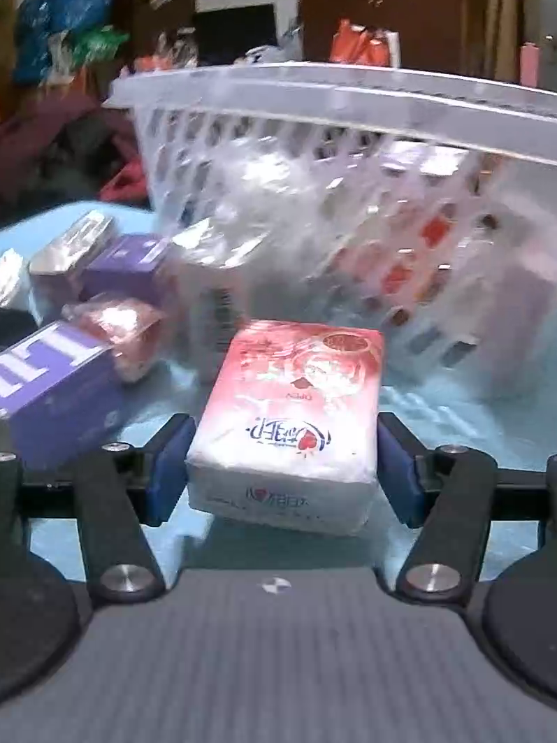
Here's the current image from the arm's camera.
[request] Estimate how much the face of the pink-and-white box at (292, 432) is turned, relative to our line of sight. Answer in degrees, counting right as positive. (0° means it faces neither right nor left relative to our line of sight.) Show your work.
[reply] Normal (right, down, forward): x=-0.04, y=-0.77, z=-0.64
Result: -2
